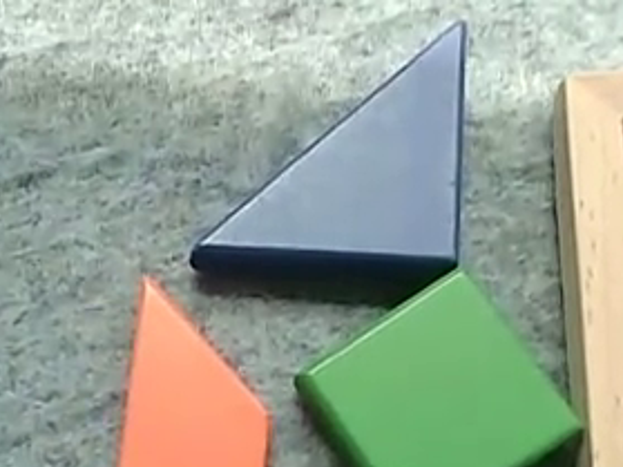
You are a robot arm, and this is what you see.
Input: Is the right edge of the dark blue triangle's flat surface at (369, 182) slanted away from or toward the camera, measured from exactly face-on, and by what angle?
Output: away by 7°
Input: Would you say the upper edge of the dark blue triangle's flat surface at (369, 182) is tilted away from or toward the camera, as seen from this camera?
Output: away
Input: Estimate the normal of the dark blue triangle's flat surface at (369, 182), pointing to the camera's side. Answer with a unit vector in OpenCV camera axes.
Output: [0.07, -0.43, -0.90]
